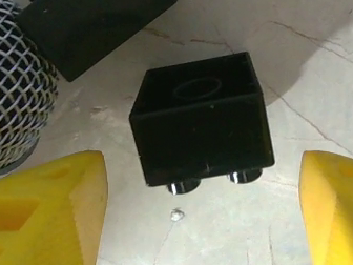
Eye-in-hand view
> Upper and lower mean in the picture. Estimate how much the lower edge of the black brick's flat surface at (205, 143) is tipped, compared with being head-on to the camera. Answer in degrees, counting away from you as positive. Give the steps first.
Normal (right, down, forward): x=-0.04, y=0.43, z=-0.90
Result: 27
